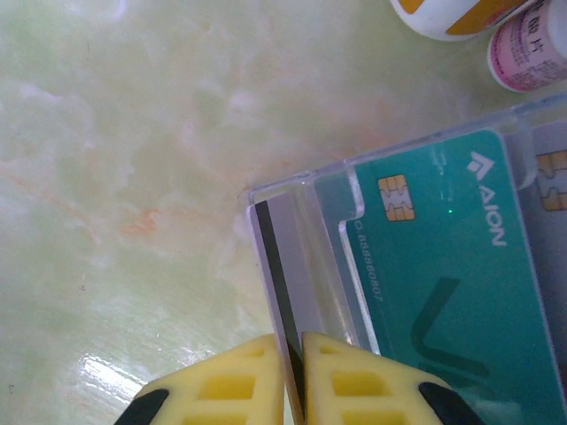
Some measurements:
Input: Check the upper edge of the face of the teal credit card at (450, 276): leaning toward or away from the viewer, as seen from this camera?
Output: toward
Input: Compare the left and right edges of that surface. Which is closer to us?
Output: right
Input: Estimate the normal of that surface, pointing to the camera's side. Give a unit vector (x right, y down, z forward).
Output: [-0.79, 0.29, -0.54]
